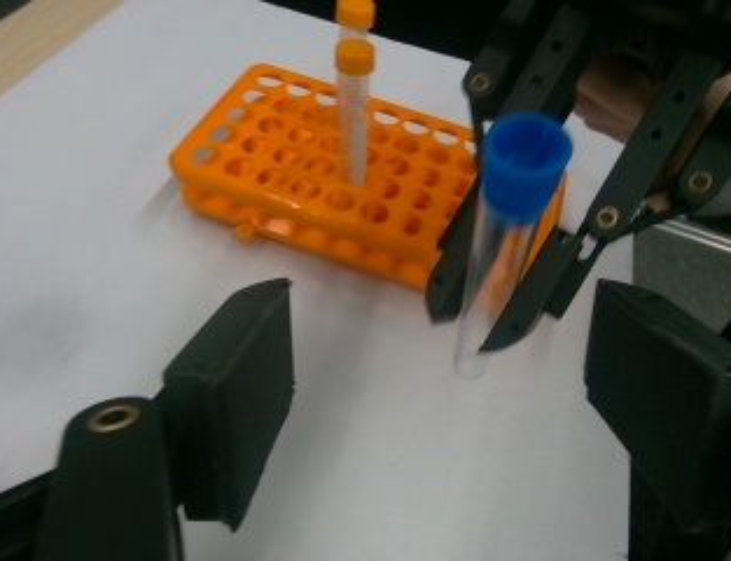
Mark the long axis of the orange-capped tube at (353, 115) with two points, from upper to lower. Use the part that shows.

(353, 40) and (353, 185)

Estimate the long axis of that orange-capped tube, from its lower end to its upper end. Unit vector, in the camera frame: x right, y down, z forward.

[0.01, -0.64, -0.77]

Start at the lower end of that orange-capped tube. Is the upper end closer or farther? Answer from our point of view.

closer

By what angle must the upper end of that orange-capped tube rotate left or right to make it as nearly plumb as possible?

turn it right by 4°

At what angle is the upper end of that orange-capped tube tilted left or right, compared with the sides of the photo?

0°

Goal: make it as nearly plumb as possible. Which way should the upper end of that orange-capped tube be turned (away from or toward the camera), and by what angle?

turn it toward the camera by 6°

